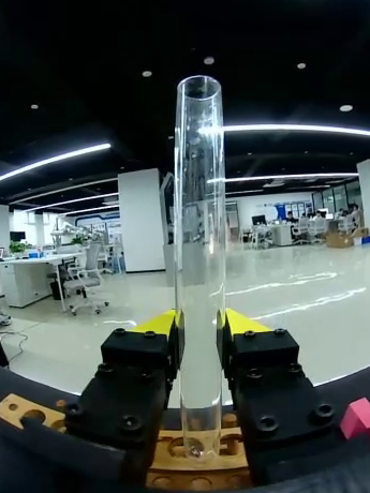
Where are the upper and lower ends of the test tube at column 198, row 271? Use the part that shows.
column 201, row 76 and column 200, row 461
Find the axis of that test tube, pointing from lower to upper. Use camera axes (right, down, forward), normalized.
x=0.01, y=-1.00, z=-0.02
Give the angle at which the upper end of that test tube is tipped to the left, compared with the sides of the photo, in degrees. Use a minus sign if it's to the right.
0
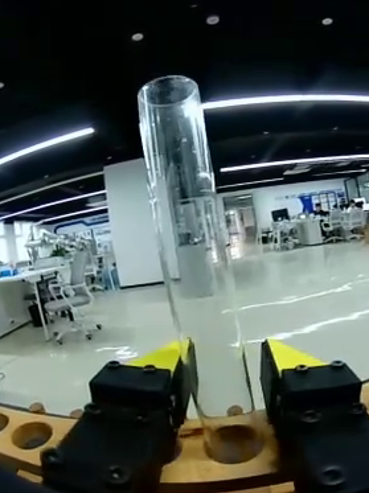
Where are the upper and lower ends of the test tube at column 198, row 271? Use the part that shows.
column 166, row 77 and column 244, row 461
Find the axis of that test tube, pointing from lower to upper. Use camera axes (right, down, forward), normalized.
x=-0.18, y=-0.98, z=0.08
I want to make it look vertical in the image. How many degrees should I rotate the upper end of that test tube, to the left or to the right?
Turn it right by 11°
